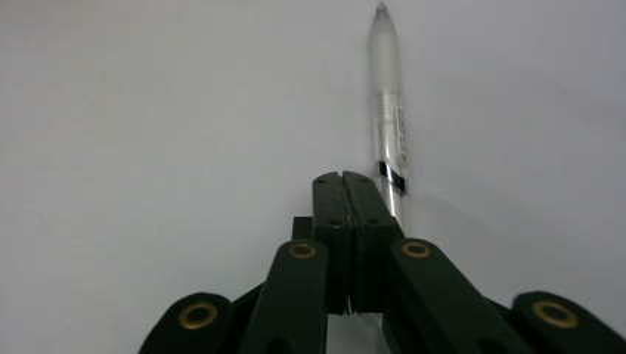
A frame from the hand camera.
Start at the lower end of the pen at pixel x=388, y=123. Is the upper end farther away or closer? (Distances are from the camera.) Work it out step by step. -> Ends: upper x=378, y=2; lower x=396, y=232
Axis, lower to upper (right, down, forward): [0.01, -0.94, 0.34]
Result: farther away
